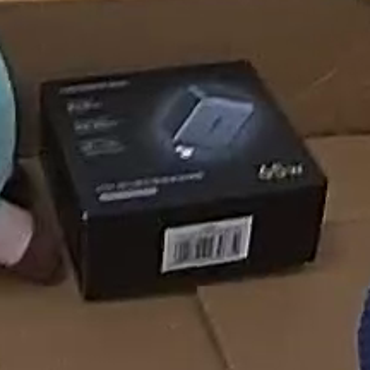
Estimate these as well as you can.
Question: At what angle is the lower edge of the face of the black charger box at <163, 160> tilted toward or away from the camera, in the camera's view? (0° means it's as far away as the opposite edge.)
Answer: 54 degrees toward the camera

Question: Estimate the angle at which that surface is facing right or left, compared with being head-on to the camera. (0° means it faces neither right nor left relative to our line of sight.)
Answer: 5 degrees right

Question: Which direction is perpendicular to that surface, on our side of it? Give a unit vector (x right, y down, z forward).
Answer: [0.07, -0.79, -0.60]

